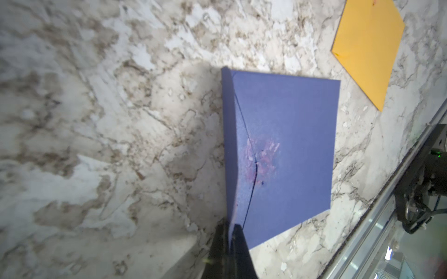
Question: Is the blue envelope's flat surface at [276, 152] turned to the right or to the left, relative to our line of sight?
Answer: to the right

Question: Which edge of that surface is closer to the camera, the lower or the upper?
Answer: the upper edge

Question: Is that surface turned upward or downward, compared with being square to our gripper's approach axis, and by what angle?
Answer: 18 degrees upward

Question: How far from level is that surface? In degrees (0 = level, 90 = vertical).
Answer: 4 degrees

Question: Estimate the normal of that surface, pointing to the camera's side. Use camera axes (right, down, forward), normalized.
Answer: (0.48, 0.12, -0.87)

